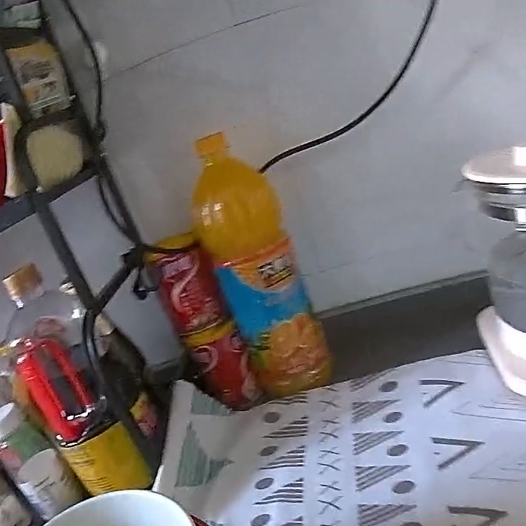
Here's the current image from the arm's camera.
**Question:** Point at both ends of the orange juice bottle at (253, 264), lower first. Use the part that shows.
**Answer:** (302, 393) and (207, 135)

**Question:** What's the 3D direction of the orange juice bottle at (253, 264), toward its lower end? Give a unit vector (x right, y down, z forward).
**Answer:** (0.34, 0.92, 0.21)

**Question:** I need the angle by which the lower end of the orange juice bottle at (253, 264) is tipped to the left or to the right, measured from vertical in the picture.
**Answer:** 20 degrees to the right

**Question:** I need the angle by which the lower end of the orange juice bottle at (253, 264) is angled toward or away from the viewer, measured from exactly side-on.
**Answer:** 13 degrees away from the viewer

